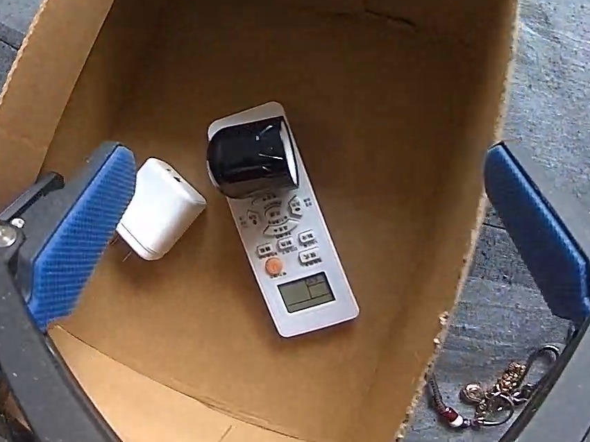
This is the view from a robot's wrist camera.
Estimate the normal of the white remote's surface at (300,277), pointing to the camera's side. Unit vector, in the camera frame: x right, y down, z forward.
(-0.11, 0.13, -0.99)

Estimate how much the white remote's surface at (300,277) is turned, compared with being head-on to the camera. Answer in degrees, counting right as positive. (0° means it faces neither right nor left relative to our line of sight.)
-6

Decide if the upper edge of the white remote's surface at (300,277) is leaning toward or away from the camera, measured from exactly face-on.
toward

